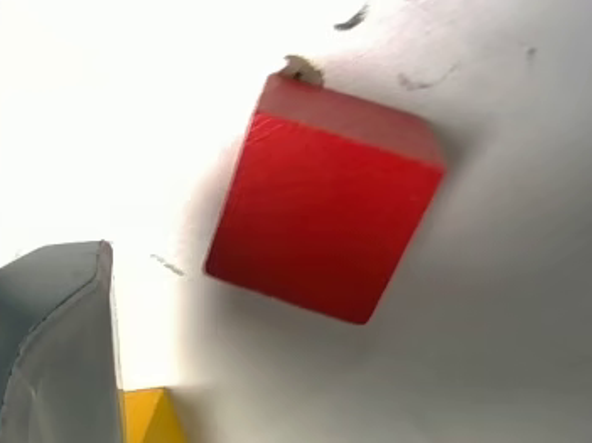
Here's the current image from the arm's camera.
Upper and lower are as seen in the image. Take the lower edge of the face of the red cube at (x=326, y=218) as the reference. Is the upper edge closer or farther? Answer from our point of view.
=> Closer.
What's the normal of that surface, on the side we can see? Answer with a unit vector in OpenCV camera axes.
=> [-0.03, 0.37, -0.93]
